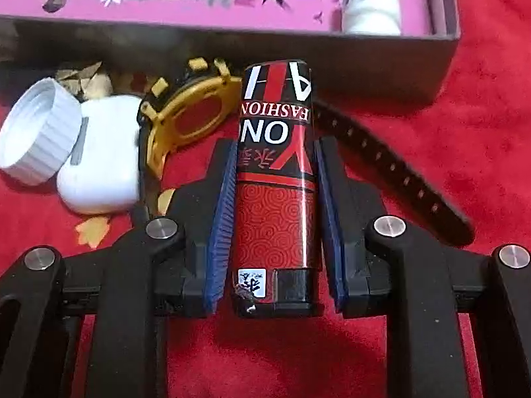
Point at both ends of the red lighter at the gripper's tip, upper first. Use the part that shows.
(278,60) and (271,317)
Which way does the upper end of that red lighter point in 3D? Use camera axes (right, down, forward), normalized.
x=0.04, y=-0.93, z=0.37
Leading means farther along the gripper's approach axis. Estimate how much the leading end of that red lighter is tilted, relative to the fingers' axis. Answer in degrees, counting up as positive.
32
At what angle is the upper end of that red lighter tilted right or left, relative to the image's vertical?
2° right
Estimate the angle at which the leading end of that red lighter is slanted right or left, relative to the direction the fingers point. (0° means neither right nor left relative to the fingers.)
1° right
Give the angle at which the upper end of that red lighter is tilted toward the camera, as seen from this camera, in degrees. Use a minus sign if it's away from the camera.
-26
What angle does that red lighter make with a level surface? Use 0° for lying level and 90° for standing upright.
3°
